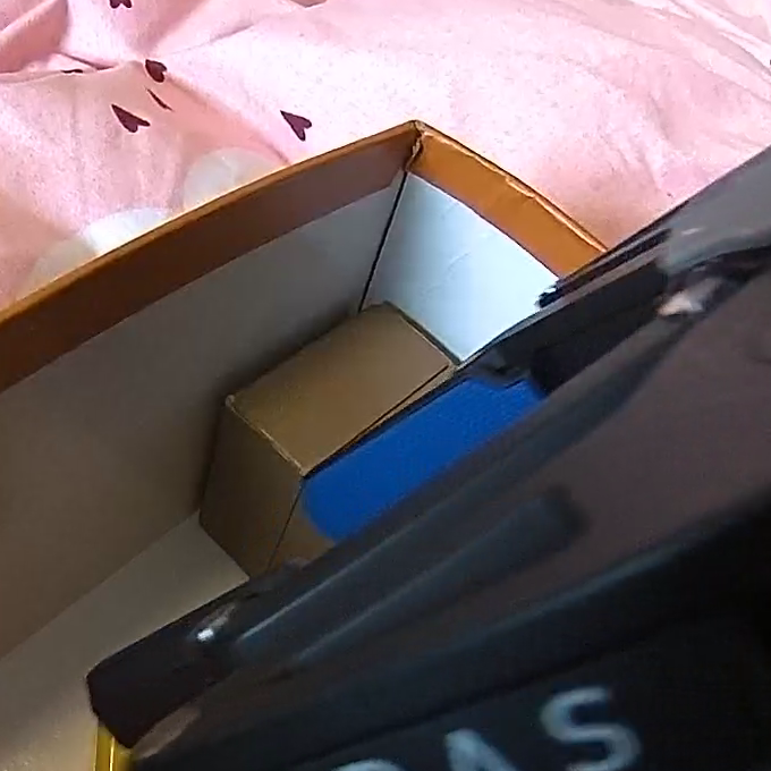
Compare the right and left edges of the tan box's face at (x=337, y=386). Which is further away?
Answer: right
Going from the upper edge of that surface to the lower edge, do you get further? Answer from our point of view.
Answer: no
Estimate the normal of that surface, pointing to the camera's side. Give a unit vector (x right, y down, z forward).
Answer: x=0.29, y=-0.61, z=-0.74
